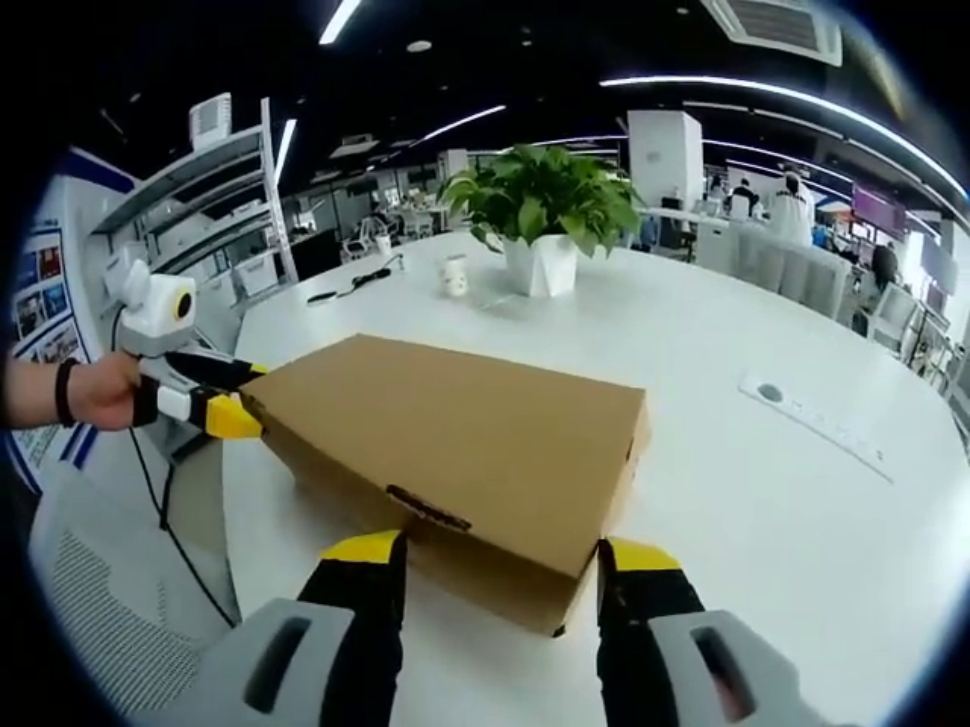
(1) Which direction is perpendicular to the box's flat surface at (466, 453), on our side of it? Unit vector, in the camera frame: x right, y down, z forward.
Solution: x=-0.05, y=-0.92, z=-0.40
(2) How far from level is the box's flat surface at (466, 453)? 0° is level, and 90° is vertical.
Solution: 9 degrees
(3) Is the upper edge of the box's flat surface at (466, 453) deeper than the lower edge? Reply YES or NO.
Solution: YES
